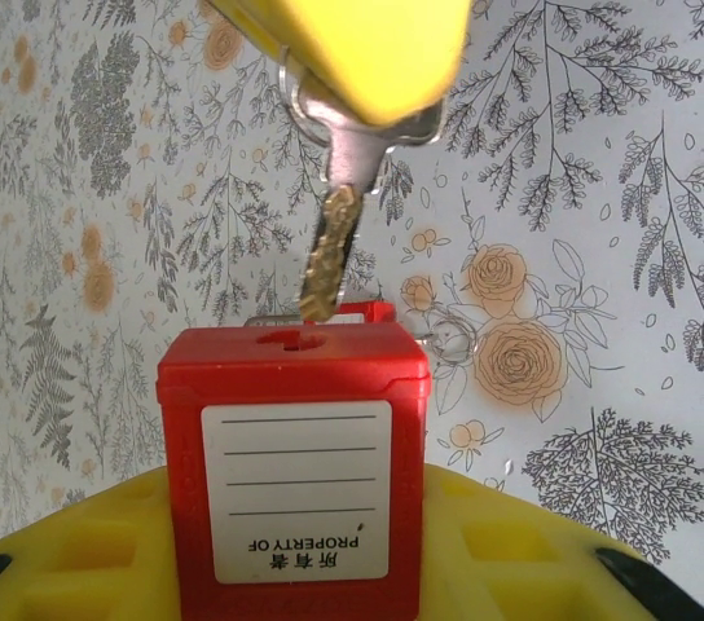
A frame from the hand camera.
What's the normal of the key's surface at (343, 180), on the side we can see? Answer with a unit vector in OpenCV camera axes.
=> [0.08, 0.09, -0.99]
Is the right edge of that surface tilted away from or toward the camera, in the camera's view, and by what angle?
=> 3 deg away
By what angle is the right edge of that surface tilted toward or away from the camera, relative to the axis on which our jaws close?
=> 1 deg toward
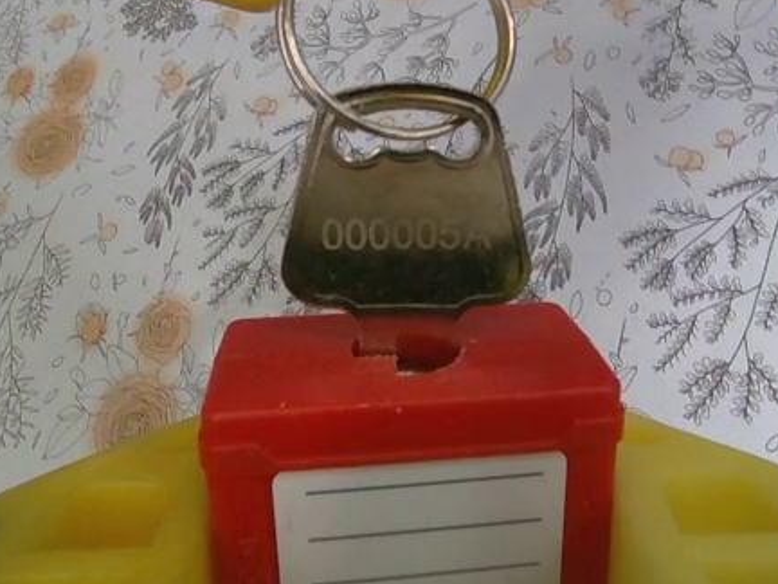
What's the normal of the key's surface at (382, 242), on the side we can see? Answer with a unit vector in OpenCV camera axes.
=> [-0.09, 0.09, -0.99]
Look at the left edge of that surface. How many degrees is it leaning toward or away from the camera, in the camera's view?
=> 5 deg away
